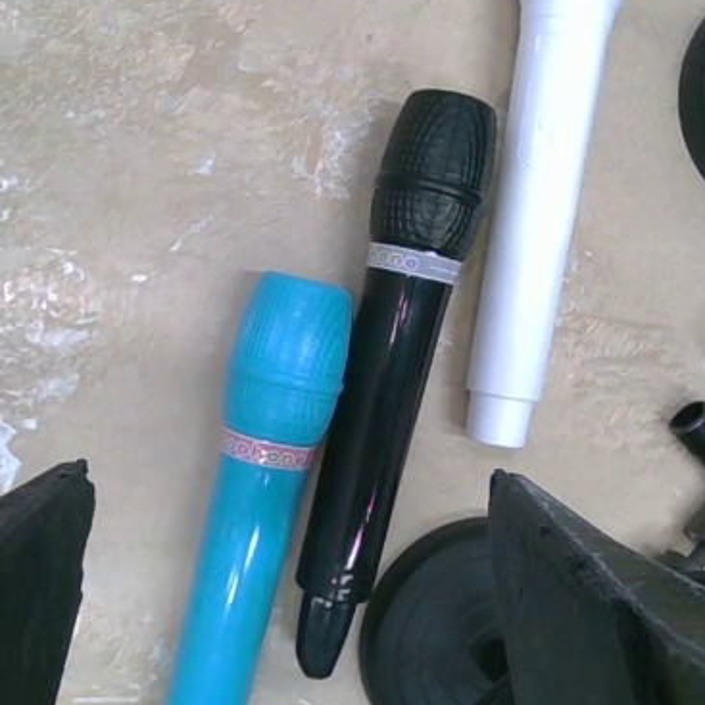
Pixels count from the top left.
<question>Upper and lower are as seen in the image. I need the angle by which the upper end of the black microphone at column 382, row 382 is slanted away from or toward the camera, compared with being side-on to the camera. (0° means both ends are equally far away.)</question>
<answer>7 degrees toward the camera</answer>
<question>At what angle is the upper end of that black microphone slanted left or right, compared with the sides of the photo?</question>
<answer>14 degrees right</answer>
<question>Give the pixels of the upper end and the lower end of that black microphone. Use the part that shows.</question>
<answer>column 455, row 93 and column 308, row 676</answer>
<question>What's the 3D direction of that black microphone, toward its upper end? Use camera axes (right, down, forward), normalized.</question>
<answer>(0.24, -0.97, -0.08)</answer>
